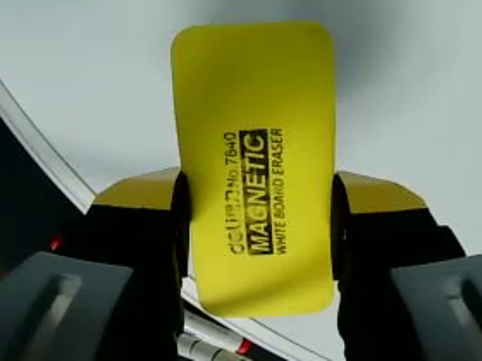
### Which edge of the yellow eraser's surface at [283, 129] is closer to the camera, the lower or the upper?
upper

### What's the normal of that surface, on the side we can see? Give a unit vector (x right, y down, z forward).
x=-0.03, y=0.29, z=-0.96

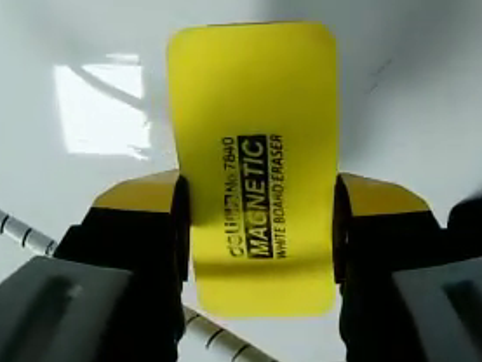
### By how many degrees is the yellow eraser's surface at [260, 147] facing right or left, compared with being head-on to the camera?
3° left

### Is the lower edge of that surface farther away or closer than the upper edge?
farther away

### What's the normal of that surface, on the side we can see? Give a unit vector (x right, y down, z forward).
x=-0.10, y=0.36, z=-0.93

